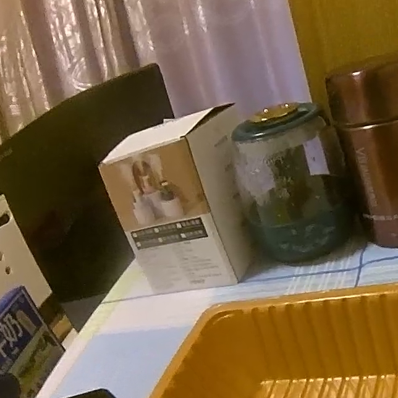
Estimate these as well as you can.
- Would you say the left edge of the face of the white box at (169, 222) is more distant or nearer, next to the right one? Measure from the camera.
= more distant
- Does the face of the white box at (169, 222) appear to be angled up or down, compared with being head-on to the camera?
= down
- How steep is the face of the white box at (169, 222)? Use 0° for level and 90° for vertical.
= 90 deg
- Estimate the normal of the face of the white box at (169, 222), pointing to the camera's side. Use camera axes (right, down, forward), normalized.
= (-0.44, 0.42, -0.79)
